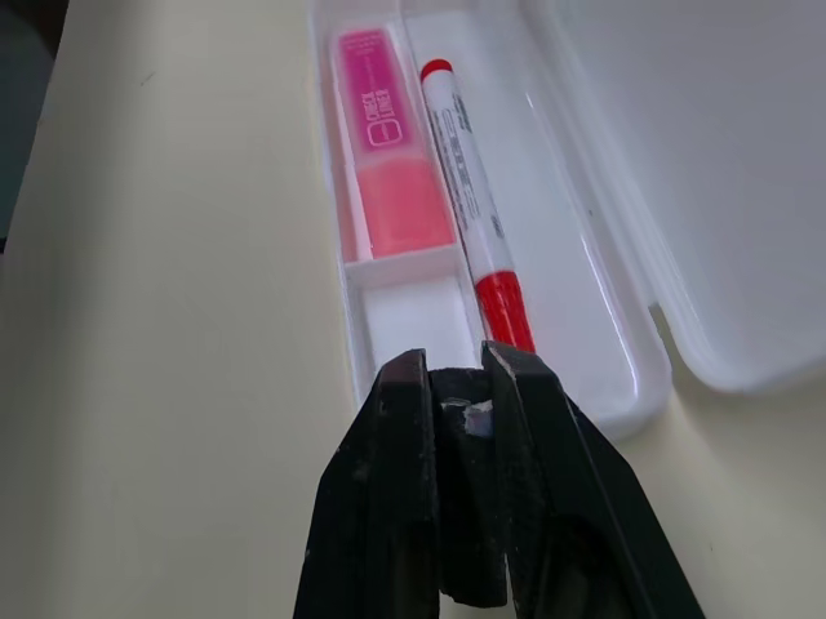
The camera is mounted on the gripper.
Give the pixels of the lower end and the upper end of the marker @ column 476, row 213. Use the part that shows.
column 515, row 357 and column 434, row 58

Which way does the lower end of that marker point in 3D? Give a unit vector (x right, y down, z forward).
x=0.18, y=0.91, z=-0.37

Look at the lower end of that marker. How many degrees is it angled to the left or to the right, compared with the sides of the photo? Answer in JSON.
{"direction": "right", "degrees": 15}

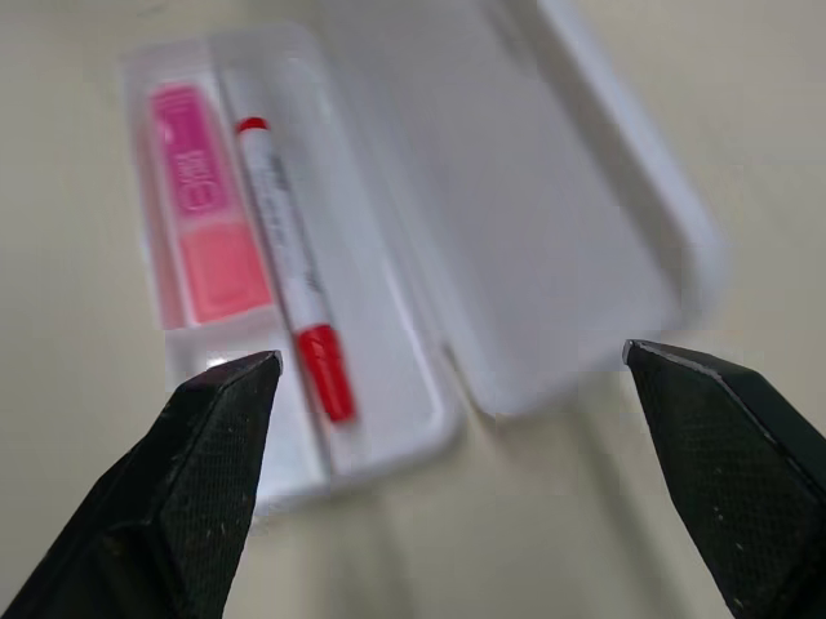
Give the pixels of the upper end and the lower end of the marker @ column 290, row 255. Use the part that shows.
column 234, row 70 and column 342, row 422

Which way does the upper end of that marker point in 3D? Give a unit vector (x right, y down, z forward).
x=-0.34, y=-0.89, z=0.30

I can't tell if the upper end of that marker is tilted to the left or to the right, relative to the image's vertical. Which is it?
Left

